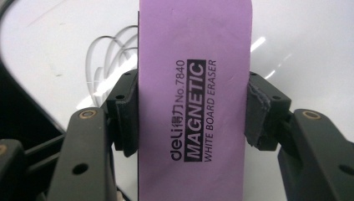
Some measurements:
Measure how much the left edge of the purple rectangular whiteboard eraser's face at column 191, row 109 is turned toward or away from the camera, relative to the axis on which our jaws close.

toward by 3 degrees

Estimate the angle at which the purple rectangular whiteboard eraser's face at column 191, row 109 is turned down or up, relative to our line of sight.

down by 10 degrees

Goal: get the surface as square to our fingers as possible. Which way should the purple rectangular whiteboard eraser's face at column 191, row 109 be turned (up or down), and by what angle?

turn it down by 10 degrees

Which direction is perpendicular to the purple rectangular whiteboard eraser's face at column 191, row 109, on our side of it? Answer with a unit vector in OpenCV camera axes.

x=0.06, y=0.13, z=-0.99

